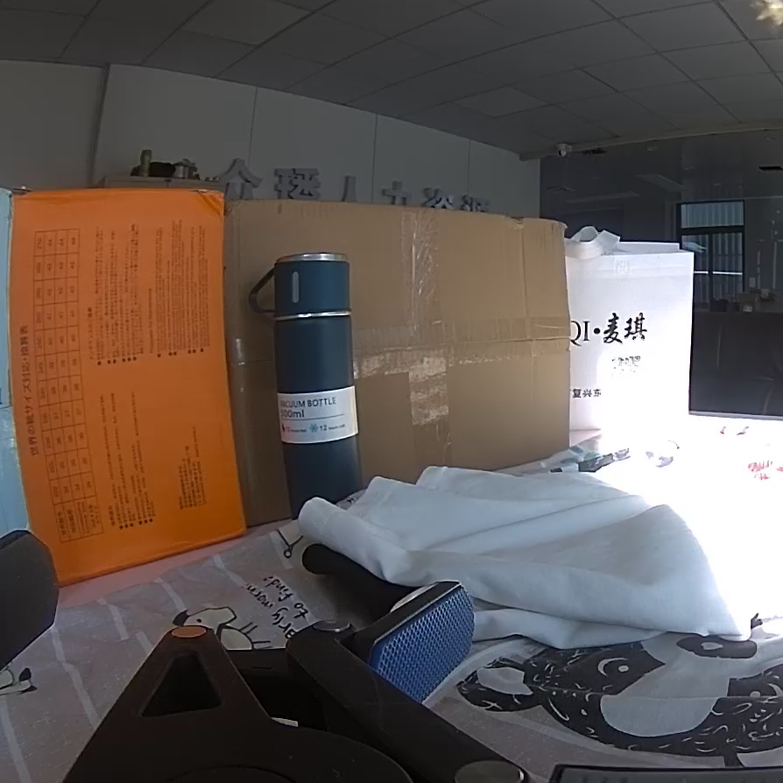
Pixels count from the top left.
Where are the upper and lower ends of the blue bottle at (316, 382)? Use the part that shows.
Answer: (317, 252) and (324, 512)
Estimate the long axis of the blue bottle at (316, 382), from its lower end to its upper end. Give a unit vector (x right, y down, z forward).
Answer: (-0.02, -0.99, -0.12)
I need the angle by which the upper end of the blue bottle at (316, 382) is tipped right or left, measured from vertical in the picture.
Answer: 1° left.
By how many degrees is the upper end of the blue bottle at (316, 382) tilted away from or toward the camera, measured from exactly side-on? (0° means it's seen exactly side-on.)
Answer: 6° toward the camera.
